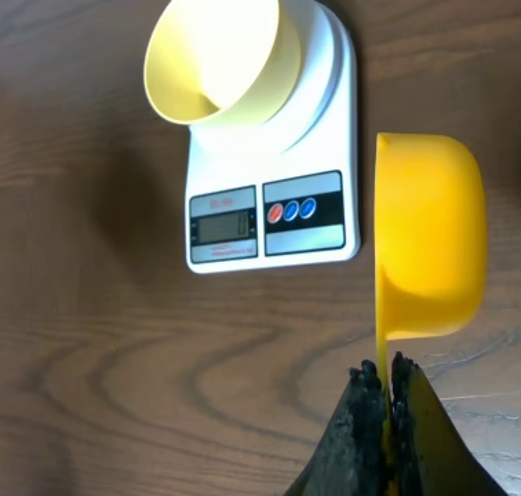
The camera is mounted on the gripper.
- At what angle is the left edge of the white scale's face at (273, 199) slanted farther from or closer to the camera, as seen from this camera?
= farther by 37 deg
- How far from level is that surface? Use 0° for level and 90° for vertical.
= 6 deg
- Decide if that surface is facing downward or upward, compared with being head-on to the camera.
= up
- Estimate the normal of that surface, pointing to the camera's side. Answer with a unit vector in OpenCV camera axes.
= x=-0.61, y=-0.09, z=-0.79
